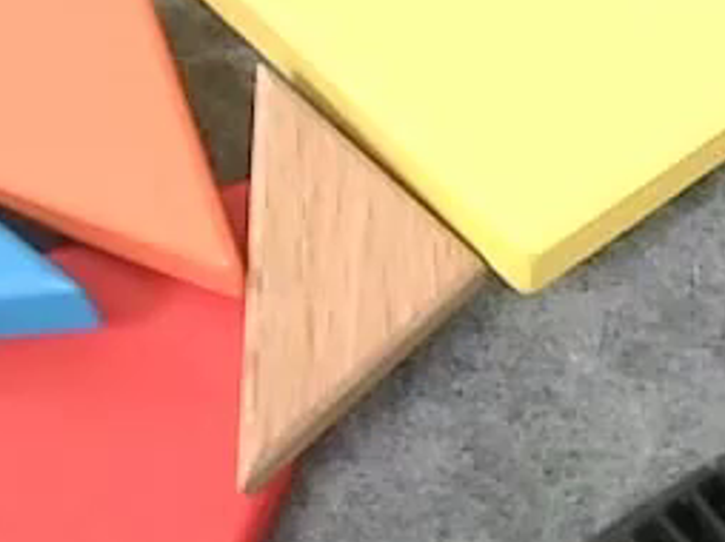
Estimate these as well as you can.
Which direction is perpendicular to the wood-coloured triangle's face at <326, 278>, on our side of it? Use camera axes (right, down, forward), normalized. (-0.05, -0.30, -0.95)
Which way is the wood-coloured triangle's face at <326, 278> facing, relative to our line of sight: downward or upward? up
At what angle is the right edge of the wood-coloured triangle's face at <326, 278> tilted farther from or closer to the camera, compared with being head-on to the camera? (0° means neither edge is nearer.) 4° closer
